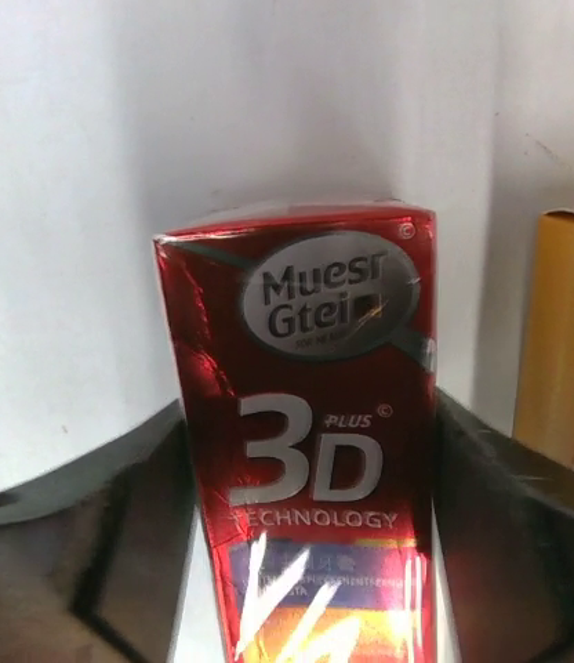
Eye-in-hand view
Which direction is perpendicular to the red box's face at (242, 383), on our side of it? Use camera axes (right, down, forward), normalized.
[-0.12, 0.26, -0.96]
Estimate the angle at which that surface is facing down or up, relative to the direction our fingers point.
Up by 35 degrees
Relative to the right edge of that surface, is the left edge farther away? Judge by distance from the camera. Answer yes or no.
Yes
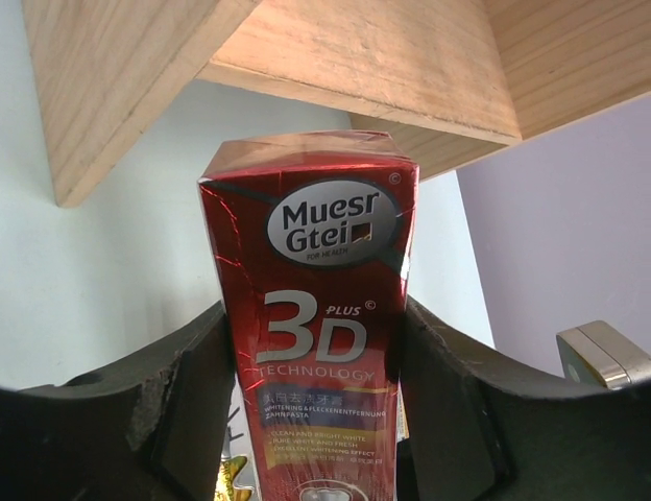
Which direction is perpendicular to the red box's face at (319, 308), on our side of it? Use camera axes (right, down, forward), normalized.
[-0.01, 0.43, -0.90]
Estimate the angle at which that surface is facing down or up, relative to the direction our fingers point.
Up by 25 degrees
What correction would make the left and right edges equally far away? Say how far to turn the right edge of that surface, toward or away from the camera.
Turn it away from the camera by 1 degree
